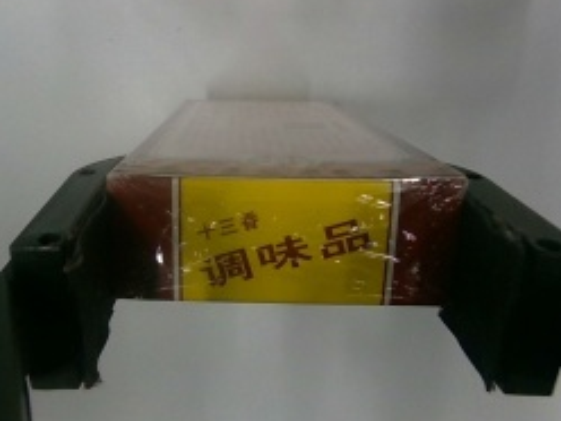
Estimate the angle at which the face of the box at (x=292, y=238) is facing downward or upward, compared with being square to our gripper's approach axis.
1 degree down
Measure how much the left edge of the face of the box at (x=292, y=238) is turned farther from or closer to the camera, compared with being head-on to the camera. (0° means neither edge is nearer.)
6 degrees closer
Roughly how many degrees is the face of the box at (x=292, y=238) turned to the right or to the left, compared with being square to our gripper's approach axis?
2 degrees left
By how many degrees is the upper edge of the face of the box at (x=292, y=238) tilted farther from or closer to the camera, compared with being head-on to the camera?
26 degrees closer
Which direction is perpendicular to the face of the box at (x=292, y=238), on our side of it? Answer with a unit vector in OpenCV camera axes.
[0.07, 0.38, -0.92]
